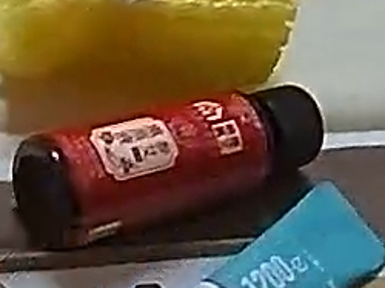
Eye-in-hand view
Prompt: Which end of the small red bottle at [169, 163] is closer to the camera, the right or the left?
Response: left

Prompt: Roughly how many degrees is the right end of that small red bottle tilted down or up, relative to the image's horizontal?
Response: up by 17 degrees

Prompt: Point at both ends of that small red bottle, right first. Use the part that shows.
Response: [320, 114] and [16, 209]

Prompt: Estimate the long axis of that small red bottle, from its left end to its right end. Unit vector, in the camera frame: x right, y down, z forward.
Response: x=0.79, y=-0.24, z=0.56

